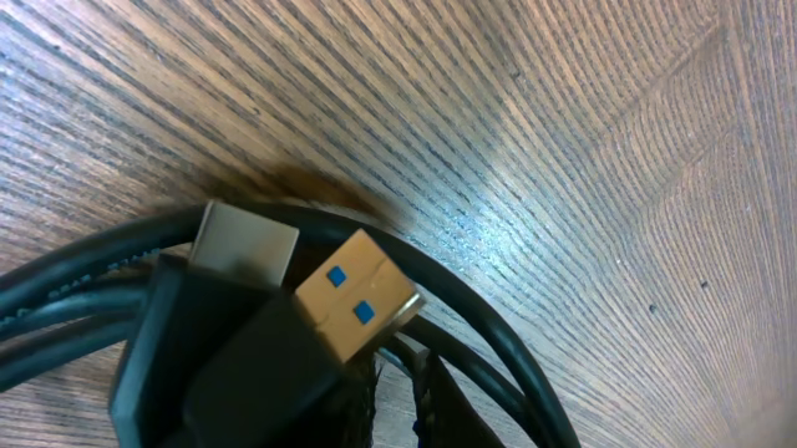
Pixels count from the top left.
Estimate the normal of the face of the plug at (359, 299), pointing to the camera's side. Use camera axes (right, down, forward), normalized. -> (-0.09, -0.21, -0.97)
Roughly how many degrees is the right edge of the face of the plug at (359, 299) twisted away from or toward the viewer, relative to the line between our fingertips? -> 5° toward
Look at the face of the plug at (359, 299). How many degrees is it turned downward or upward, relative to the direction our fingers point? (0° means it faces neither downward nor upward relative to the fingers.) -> 38° up
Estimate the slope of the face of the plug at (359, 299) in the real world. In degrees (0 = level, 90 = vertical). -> 51°
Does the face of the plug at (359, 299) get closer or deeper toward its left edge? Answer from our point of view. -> Deeper
